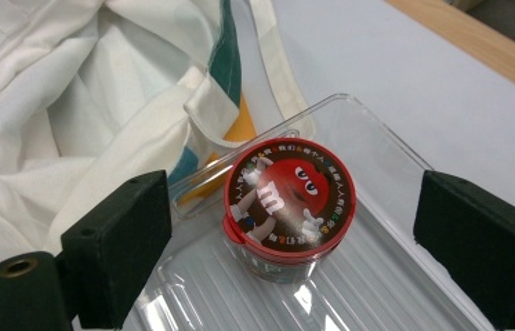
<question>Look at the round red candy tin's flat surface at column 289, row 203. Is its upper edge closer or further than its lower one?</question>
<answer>further</answer>
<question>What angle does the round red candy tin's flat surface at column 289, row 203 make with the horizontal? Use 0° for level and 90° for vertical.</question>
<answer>2 degrees</answer>
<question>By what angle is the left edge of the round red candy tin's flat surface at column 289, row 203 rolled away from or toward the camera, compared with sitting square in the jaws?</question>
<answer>1 degree away</answer>
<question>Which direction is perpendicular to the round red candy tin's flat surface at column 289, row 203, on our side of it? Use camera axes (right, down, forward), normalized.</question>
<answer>(-0.04, -0.49, -0.87)</answer>
